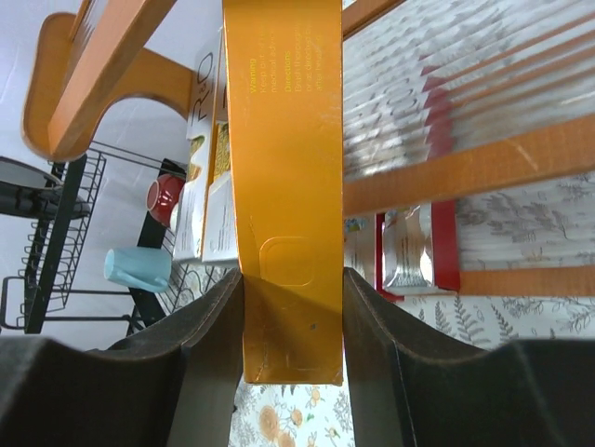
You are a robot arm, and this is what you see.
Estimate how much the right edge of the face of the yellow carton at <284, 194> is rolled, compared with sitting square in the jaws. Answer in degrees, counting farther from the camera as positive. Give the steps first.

Normal (right, down, forward): (-0.01, 0.18, -0.98)
Line between the fingertips: (1.00, 0.00, -0.01)
Result: 0

